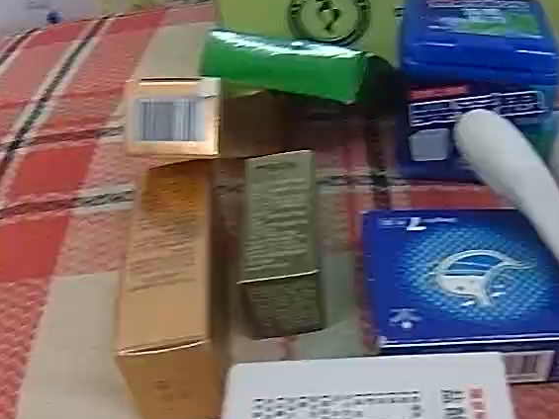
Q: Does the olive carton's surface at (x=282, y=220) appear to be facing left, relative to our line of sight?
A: Yep
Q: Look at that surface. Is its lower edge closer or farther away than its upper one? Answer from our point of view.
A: Closer
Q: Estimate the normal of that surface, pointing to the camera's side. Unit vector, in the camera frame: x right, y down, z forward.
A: x=-0.15, y=-0.78, z=-0.60
